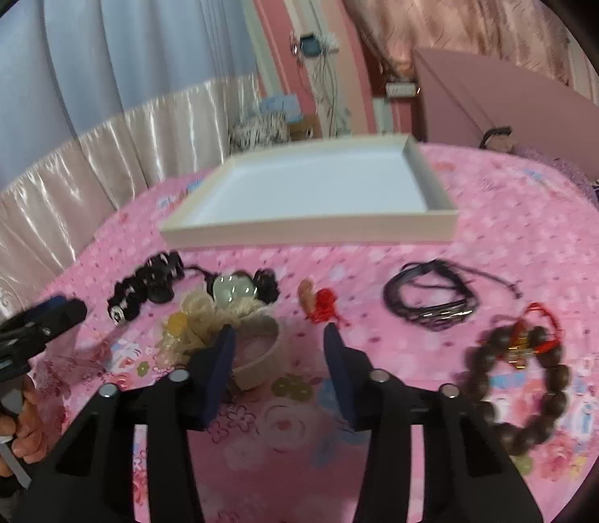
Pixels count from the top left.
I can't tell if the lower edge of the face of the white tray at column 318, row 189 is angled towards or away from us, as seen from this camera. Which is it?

Towards.

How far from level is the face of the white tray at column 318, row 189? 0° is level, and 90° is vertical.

1°.

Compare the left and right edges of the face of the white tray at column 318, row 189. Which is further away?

Left.

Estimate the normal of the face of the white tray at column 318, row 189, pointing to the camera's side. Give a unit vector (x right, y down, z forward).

(-0.20, -0.71, -0.67)

